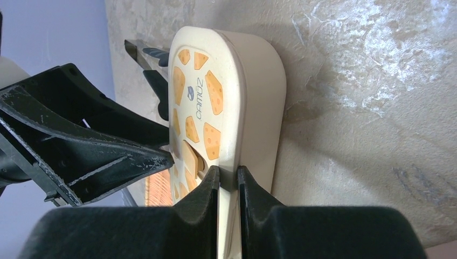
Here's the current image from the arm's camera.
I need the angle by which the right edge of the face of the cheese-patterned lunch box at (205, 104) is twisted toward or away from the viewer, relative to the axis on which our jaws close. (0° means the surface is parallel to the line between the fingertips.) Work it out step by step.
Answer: Normal (right, down, forward): x=-0.83, y=0.13, z=-0.55
Line between the fingertips: x=1.00, y=0.00, z=-0.01
Result: Toward the viewer by 55°
